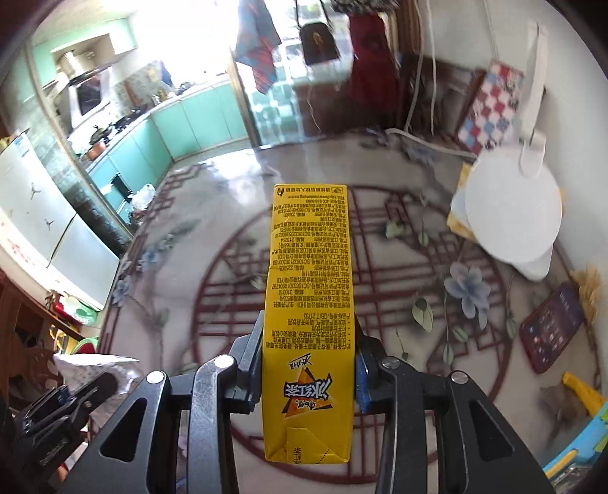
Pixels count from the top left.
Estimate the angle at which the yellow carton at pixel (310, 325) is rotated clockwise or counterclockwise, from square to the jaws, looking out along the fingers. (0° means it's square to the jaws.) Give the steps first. Ends: upper (312, 183); lower (305, 464)
Axis, lower to upper (right, down, forward): (0.03, -0.91, 0.41)
Fingers: (0.00, -0.21, 0.98)
Result: 2° CW
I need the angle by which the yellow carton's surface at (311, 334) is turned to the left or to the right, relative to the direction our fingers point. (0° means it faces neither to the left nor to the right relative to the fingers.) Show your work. Normal (right, down, forward): (-0.07, -0.41, -0.91)
Fingers: (0.00, -0.21, 0.98)
Result: 6° left
